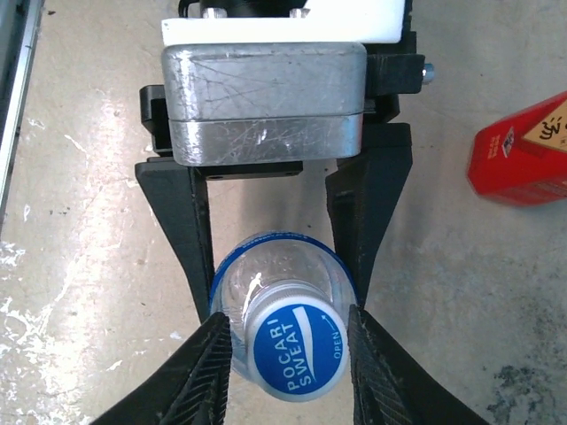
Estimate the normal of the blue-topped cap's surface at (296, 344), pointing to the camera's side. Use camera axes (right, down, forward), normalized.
x=0.10, y=-0.01, z=-0.99
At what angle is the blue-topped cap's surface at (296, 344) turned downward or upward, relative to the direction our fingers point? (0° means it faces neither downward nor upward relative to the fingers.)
29 degrees up
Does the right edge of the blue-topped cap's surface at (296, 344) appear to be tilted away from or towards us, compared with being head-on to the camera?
Away
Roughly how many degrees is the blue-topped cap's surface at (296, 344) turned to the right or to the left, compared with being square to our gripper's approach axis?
8 degrees right
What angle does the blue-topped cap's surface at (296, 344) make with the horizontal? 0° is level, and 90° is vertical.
5 degrees
